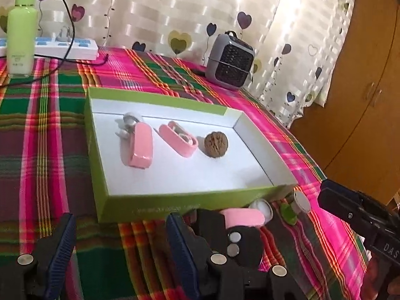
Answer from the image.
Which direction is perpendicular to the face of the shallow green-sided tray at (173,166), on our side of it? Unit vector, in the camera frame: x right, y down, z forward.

(0.45, -0.71, -0.54)

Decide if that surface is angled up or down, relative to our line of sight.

up

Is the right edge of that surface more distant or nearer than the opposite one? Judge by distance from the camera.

more distant

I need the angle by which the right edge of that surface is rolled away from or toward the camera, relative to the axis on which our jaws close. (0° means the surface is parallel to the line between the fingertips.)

away from the camera by 12 degrees

